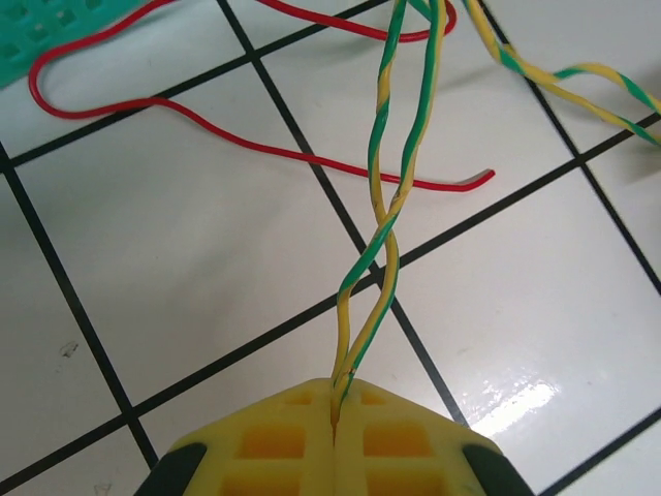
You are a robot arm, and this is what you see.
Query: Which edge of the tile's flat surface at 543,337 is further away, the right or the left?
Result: The right edge.
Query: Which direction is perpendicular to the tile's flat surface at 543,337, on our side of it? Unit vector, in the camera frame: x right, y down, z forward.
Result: x=0.10, y=-0.15, z=-0.98
